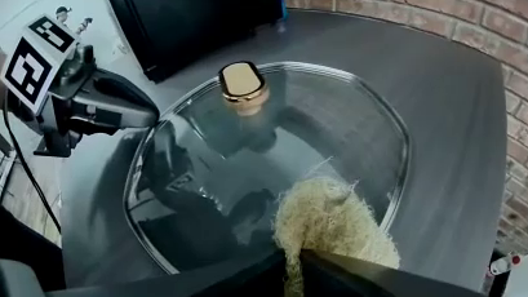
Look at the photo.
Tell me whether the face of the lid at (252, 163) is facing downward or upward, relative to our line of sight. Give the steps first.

Normal (right, down, forward): [-0.21, -0.65, -0.73]
Result: Up.

